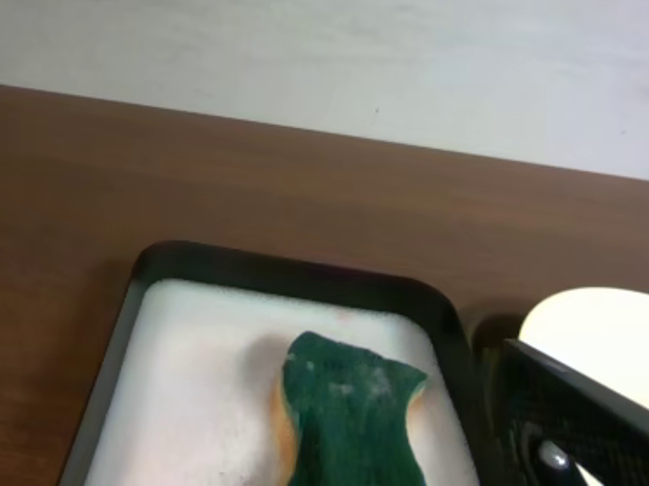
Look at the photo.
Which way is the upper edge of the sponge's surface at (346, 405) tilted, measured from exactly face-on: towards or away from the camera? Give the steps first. Normal (right, down, forward): x=0.24, y=-0.79, z=-0.57
Result: away
